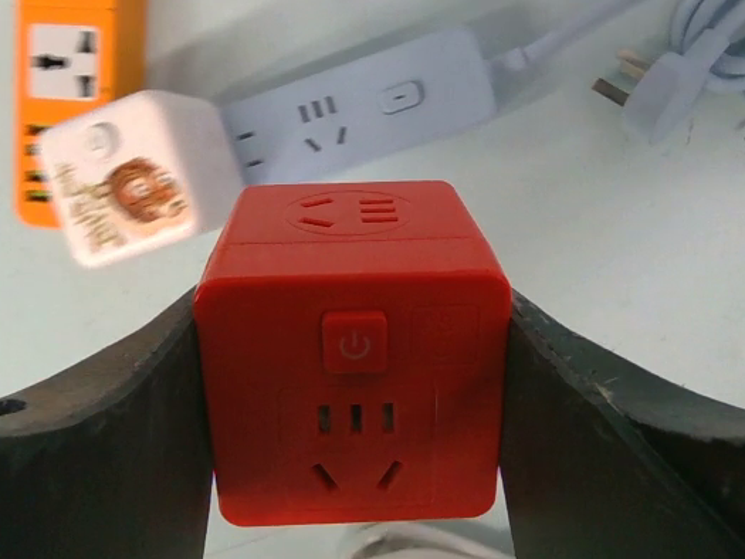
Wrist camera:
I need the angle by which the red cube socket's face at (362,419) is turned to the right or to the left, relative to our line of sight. 3° to the right.
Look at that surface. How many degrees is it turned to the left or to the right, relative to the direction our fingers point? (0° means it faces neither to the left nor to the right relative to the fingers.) 2° to the right.
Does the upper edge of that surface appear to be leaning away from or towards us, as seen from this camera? Towards us.
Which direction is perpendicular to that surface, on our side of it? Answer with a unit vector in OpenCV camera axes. (0.05, 0.38, -0.93)
